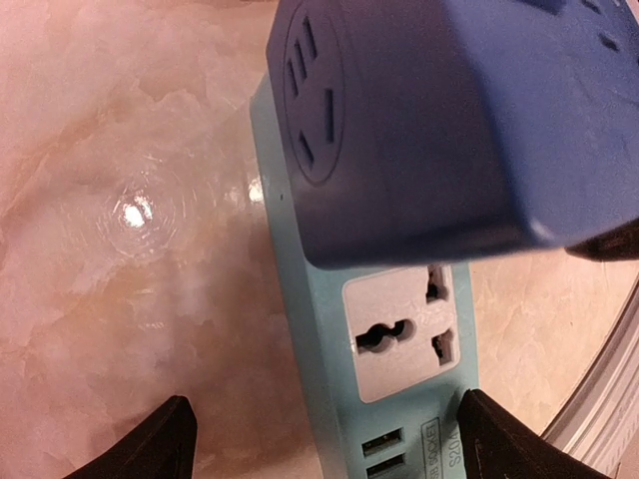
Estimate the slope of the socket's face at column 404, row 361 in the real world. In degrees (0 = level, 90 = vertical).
2 degrees
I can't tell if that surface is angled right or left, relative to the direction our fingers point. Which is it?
right
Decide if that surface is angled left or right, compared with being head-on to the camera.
right
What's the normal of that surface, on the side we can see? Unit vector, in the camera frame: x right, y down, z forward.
(0.31, -0.02, -0.95)
